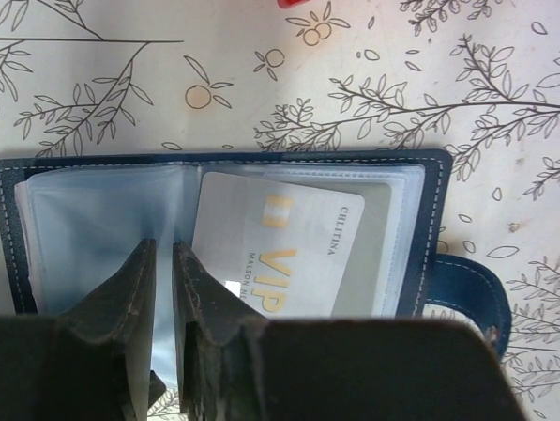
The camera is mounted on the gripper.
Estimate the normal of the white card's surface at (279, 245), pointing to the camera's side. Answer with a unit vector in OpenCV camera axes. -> x=0.19, y=0.35, z=-0.92
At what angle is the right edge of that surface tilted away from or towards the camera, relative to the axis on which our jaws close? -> 3 degrees towards
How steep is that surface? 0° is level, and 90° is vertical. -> 1 degree
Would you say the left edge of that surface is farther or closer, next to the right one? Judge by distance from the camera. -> Closer
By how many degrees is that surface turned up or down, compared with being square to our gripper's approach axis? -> 31 degrees up
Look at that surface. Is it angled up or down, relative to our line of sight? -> Down
